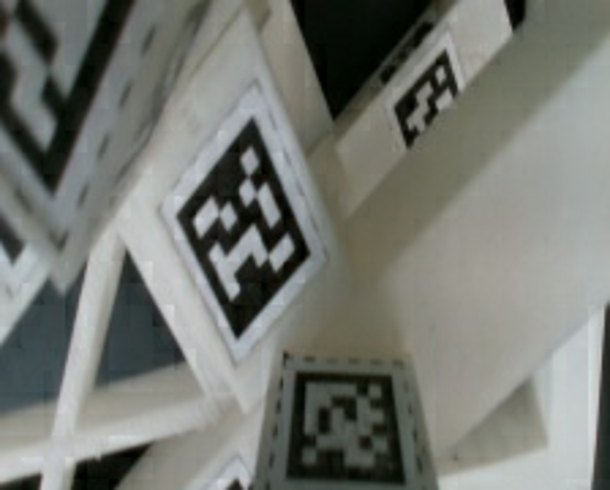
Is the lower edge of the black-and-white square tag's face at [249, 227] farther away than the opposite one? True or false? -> True.
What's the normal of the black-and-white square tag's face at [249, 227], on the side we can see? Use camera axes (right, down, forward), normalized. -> x=-0.01, y=0.35, z=-0.94
